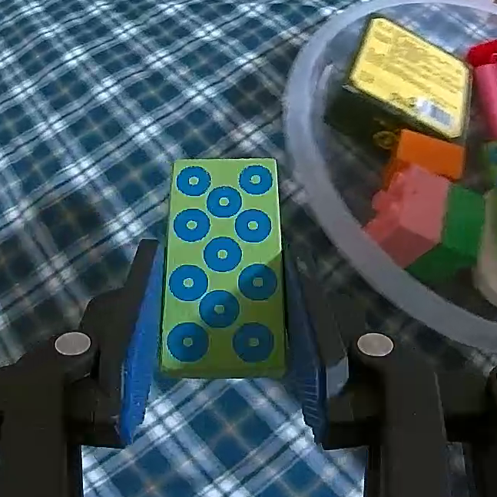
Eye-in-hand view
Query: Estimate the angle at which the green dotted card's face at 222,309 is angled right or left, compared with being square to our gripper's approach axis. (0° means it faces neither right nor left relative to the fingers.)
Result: 2° left.
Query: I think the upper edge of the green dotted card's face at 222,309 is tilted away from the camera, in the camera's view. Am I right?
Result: Yep.
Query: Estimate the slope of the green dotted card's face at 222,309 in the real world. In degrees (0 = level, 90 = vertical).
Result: 10°.
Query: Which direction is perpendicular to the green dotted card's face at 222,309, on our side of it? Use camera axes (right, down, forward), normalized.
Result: (0.04, -0.27, -0.96)
